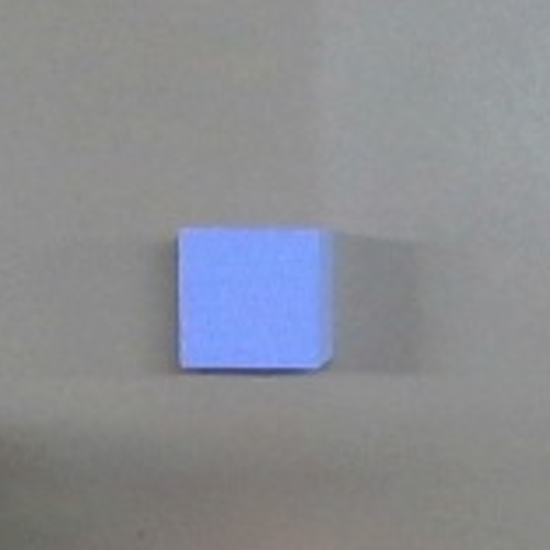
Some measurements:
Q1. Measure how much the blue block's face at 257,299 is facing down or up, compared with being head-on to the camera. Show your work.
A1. Normal (right, down, forward): [-0.19, 0.00, -0.98]
Result: 1 deg down.

